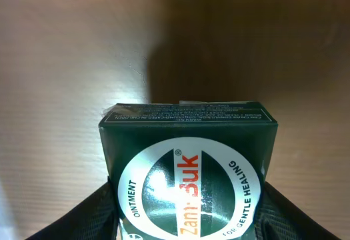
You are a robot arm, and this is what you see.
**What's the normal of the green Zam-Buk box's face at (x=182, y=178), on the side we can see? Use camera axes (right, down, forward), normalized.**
(-0.05, 0.32, -0.95)

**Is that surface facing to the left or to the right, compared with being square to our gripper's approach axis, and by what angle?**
To the right by 1°

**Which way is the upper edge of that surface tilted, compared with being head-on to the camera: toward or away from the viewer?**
Toward the viewer

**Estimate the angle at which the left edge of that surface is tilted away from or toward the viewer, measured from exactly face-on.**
Away from the viewer by 1°

